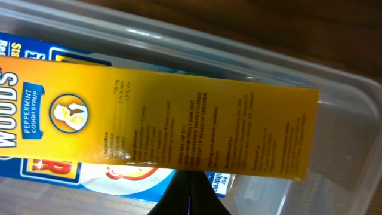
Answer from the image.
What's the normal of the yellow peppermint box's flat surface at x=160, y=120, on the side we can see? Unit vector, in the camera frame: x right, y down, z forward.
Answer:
[0.06, 0.11, -0.99]
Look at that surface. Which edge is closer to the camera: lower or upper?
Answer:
The upper edge.
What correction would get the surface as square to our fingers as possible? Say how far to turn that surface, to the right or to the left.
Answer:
Turn it to the left by 4°.
